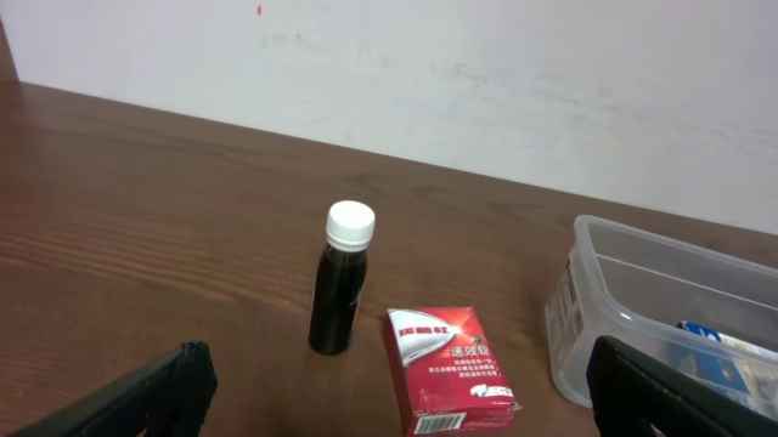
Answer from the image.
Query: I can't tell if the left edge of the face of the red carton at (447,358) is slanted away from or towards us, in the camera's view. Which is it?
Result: Towards us
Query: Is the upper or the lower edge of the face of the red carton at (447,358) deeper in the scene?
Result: The upper edge
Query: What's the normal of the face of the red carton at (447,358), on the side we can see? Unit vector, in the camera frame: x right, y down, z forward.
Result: x=0.13, y=-0.84, z=-0.52
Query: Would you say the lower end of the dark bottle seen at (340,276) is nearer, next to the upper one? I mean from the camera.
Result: No
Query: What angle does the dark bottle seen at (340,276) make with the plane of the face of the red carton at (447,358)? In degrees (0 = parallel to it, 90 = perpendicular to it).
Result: 83°
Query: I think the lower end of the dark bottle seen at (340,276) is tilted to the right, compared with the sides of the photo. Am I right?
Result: No
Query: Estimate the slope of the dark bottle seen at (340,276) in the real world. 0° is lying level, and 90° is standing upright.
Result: 84°
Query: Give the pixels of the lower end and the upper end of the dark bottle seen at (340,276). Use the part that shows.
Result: (325,354) and (355,201)
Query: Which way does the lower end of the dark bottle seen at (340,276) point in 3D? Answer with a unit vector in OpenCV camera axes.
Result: x=-0.22, y=0.87, z=0.44
